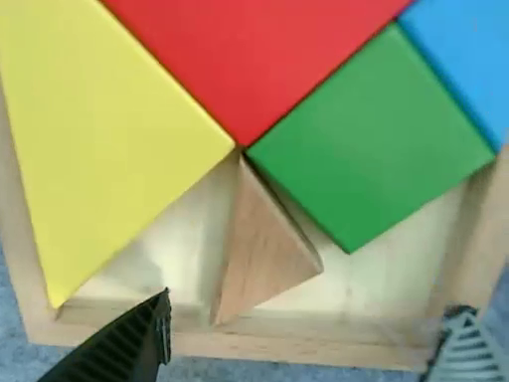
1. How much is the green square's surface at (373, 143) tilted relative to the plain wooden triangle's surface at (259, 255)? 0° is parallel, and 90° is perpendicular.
1 degree
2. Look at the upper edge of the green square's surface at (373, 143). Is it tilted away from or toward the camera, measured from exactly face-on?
toward
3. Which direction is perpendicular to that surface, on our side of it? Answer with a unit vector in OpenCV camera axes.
[0.00, 0.40, -0.92]
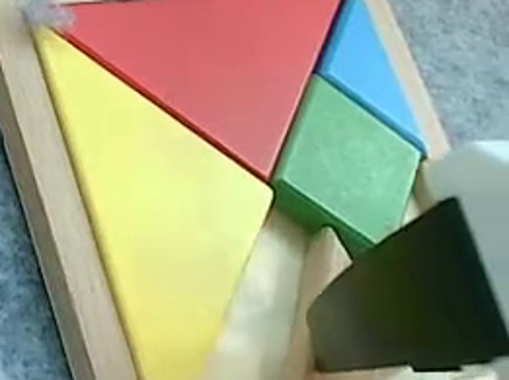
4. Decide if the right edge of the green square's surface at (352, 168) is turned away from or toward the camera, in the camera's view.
away
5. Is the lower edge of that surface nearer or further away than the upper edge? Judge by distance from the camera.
nearer
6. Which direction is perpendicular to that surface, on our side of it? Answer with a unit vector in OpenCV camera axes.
[0.60, -0.38, -0.70]
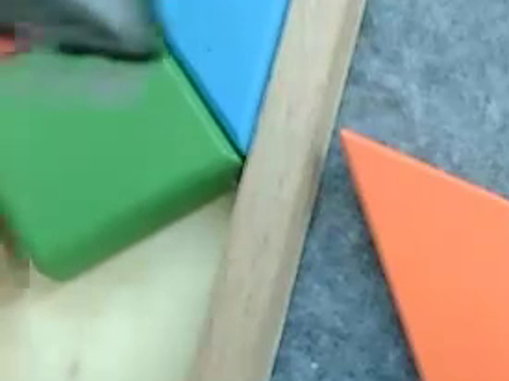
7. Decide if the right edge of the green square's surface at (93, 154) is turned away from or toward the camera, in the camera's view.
toward
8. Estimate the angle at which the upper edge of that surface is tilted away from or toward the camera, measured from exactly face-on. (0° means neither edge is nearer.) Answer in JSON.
{"direction": "away", "degrees": 23}
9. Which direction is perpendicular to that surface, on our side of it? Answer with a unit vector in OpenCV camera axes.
[-0.30, -0.33, -0.90]
